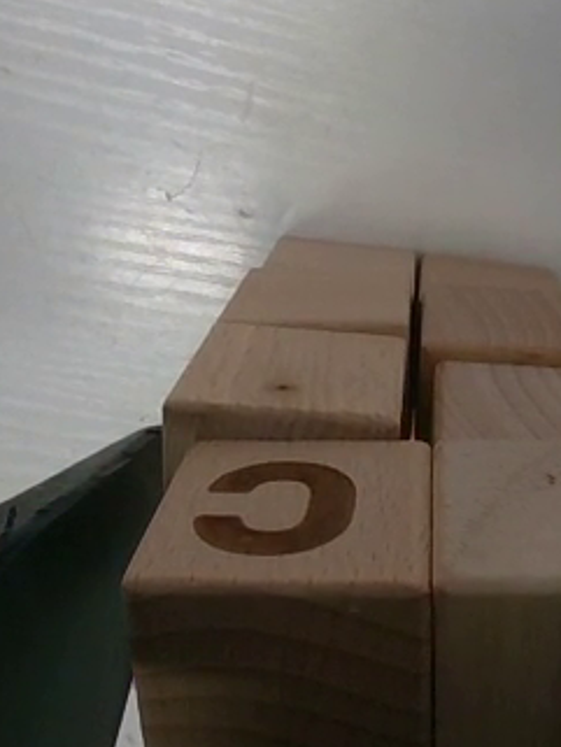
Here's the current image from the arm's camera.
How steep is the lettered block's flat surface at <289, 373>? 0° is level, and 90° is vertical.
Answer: 89 degrees.
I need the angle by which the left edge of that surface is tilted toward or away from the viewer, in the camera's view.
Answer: 0 degrees.
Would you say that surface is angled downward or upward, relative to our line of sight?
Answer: Upward.
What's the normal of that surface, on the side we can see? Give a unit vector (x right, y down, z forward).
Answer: x=0.00, y=-0.91, z=-0.41
